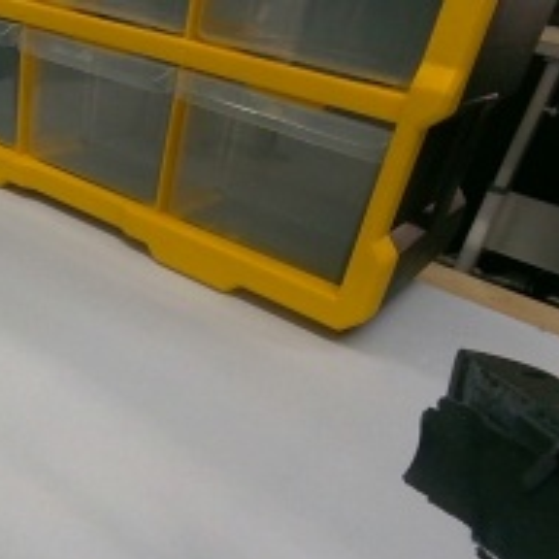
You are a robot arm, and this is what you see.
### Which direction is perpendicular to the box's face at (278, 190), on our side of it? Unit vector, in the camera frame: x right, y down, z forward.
(-0.48, 0.30, -0.82)

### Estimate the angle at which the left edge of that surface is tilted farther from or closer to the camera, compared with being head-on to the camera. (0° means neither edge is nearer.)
29 degrees farther

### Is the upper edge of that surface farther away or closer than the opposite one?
closer

